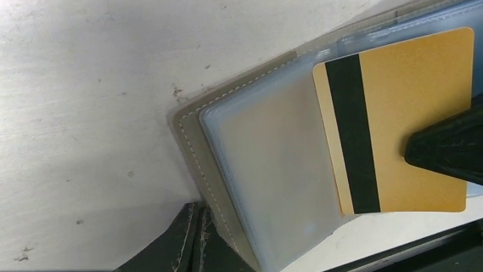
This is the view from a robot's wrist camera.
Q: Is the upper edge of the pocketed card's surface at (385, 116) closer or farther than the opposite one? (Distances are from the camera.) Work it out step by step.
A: Normal (right, down, forward): [-0.33, 0.48, -0.81]
Result: closer
